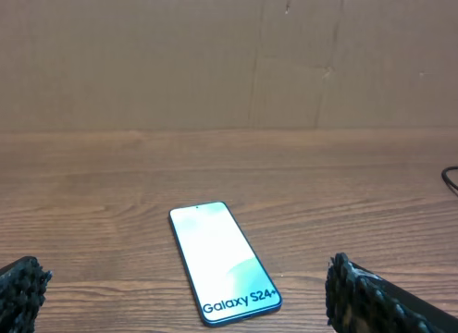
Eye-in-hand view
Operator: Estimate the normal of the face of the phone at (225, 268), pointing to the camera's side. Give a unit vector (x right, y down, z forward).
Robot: [0.07, -0.86, -0.51]
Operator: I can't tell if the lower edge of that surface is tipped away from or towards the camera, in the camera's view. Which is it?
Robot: towards the camera
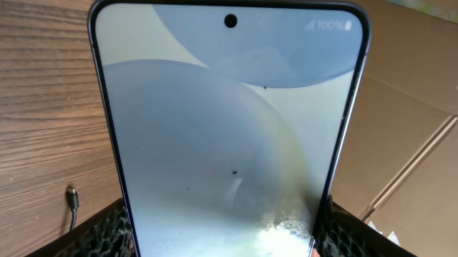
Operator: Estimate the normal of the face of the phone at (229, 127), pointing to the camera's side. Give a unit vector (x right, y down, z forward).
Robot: [0.00, 0.40, -0.92]
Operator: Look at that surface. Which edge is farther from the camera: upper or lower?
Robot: the lower edge
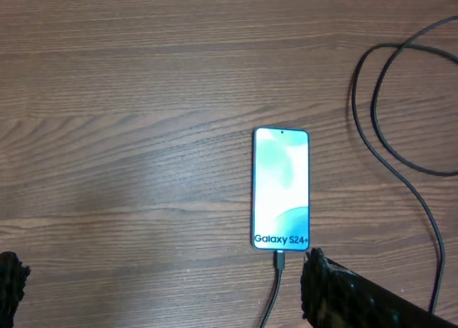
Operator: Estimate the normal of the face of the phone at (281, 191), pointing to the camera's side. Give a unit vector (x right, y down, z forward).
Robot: [0.27, -0.12, -0.95]
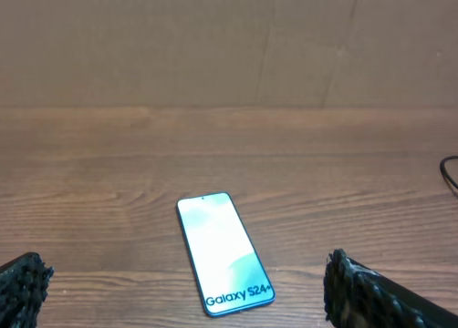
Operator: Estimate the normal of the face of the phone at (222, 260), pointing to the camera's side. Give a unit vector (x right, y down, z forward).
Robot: [0.09, -0.76, -0.64]
